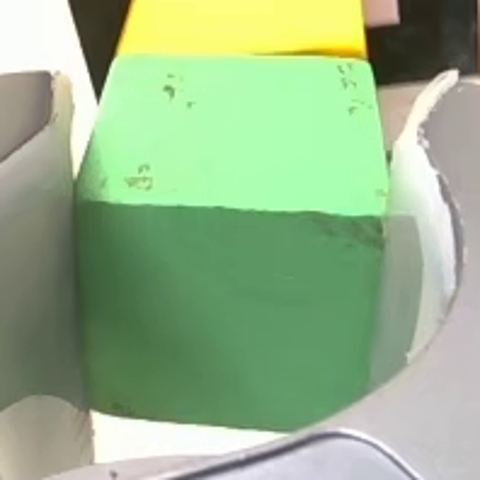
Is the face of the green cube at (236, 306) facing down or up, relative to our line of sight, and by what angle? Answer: 30° down
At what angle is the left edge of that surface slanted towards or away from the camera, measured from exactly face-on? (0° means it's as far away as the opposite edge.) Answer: 5° away
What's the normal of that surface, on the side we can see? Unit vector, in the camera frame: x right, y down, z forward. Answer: x=-0.07, y=0.44, z=-0.90
